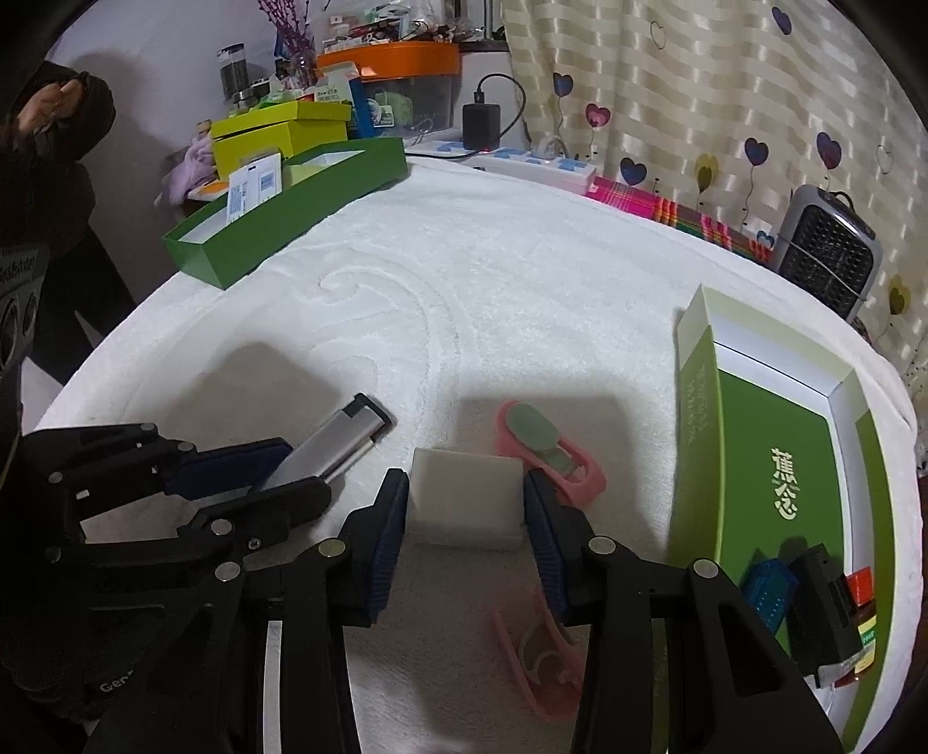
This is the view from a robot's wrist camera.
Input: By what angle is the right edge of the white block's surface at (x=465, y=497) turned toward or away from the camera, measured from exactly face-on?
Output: away by 5 degrees
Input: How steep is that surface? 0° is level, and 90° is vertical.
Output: 6 degrees
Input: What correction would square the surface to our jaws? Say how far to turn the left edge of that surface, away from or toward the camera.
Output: turn it away from the camera by 4 degrees
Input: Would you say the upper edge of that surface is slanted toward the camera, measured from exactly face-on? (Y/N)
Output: N
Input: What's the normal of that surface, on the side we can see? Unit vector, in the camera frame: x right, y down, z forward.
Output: x=0.08, y=-0.57, z=-0.82
